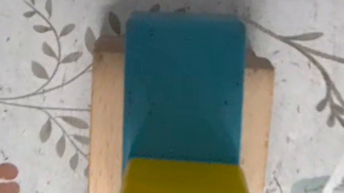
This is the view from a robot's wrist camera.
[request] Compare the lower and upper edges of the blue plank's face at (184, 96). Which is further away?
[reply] the lower edge
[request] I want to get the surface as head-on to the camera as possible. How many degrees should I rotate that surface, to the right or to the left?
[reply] 0 degrees
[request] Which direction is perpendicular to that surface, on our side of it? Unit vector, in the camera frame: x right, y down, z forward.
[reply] x=-0.02, y=0.26, z=-0.96
